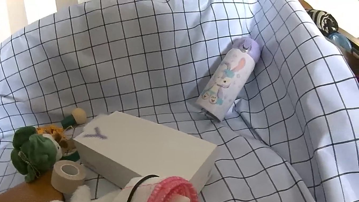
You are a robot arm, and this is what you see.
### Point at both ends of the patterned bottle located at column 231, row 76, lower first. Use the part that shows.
column 209, row 113 and column 252, row 39

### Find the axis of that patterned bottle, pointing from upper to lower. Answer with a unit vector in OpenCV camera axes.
(-0.51, 0.85, -0.12)

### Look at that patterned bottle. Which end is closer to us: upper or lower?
Lower

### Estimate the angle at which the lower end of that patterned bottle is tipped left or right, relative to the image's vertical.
Left by 30 degrees

